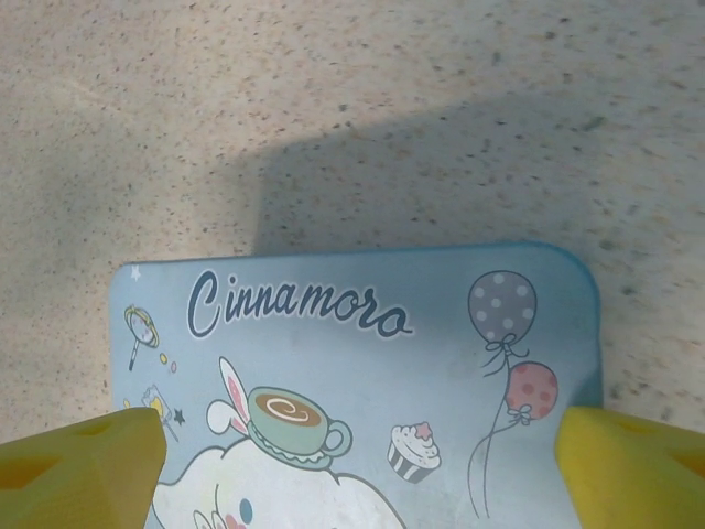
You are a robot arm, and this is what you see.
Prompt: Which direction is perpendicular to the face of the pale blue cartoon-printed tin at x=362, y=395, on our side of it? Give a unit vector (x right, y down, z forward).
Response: x=-0.45, y=-0.02, z=-0.89

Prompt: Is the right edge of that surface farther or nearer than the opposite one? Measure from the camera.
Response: nearer

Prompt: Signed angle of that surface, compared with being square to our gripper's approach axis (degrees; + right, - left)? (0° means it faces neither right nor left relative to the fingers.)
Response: -29

